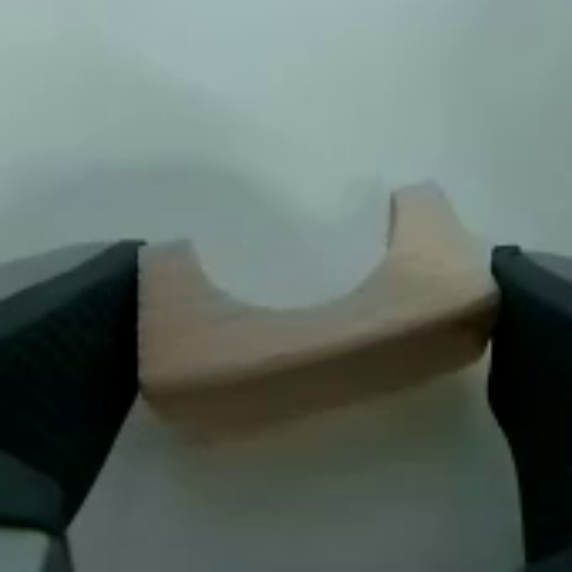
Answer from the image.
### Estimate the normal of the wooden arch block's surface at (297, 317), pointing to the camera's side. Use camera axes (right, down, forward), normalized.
x=-0.06, y=-0.54, z=-0.84

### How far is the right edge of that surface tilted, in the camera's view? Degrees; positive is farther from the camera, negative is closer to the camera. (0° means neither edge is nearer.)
-3

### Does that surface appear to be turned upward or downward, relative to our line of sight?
up

